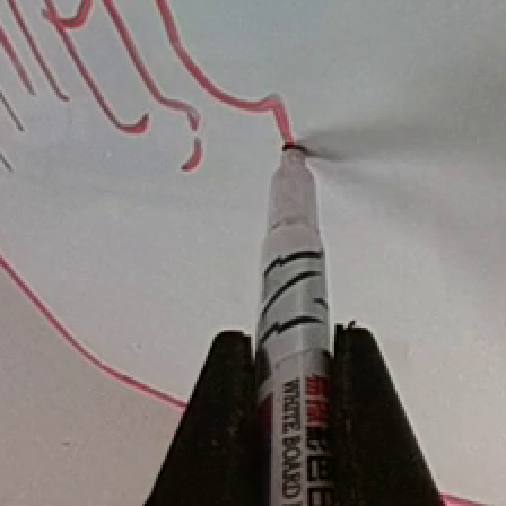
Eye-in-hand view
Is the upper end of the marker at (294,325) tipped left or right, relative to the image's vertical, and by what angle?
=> 0 deg
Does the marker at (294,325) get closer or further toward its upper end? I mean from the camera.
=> further
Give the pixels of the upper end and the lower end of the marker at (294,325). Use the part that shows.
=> (294,145) and (295,505)
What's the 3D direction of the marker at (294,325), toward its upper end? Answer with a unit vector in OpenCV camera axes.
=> x=0.05, y=-0.53, z=0.85
